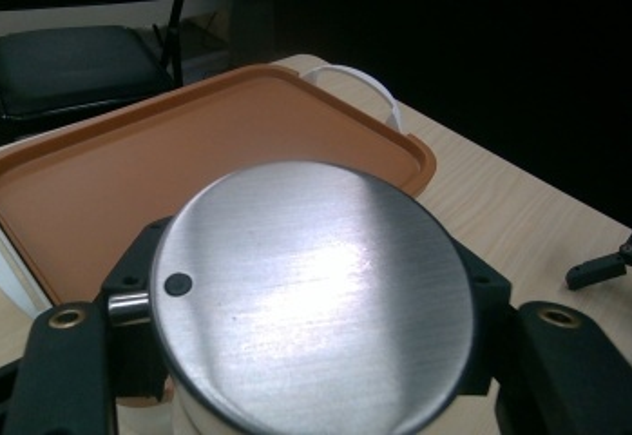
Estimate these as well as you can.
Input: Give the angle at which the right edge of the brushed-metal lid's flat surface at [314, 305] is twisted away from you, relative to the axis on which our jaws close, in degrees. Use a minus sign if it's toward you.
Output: 1
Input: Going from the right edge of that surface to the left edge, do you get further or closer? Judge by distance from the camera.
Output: closer
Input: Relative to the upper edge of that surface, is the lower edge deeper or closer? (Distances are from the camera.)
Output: closer
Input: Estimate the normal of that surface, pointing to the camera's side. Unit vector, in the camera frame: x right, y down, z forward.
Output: (0.13, -0.66, -0.74)
